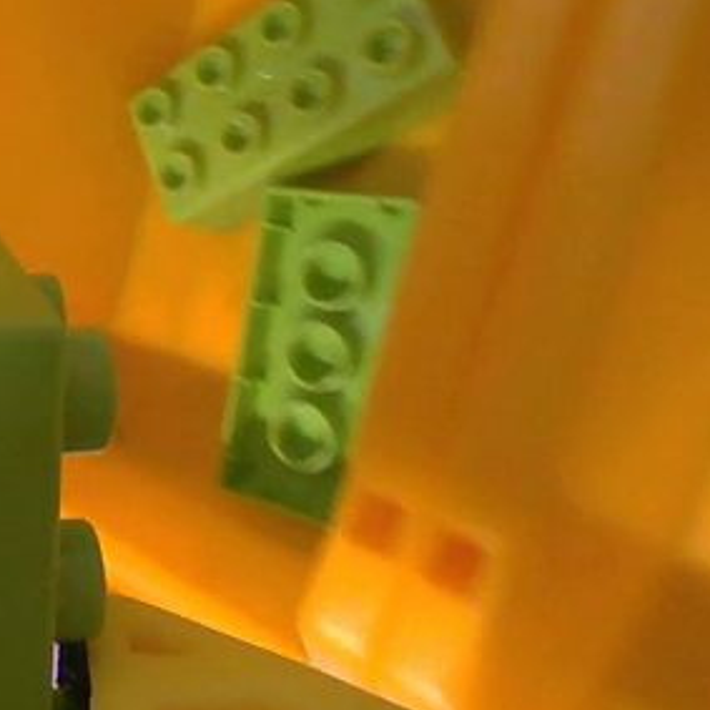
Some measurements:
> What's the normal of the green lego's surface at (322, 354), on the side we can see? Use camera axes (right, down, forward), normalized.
(-0.49, 0.00, -0.87)
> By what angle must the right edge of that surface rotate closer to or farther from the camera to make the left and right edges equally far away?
turn it farther from the camera by 31 degrees
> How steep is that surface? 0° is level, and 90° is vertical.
3 degrees
